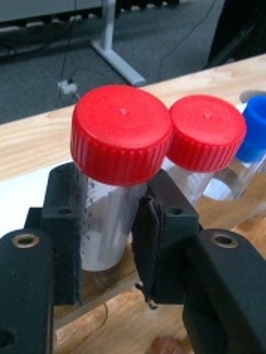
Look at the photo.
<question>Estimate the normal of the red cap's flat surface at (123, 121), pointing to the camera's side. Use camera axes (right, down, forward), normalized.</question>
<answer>(0.18, -0.61, -0.77)</answer>
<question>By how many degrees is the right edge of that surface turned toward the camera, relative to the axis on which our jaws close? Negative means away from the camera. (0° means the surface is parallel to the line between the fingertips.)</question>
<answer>-2</answer>
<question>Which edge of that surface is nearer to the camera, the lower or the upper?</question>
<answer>the lower edge</answer>
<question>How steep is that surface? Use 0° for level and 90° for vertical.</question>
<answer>10°</answer>
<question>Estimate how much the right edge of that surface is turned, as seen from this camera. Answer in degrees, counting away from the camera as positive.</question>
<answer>12</answer>
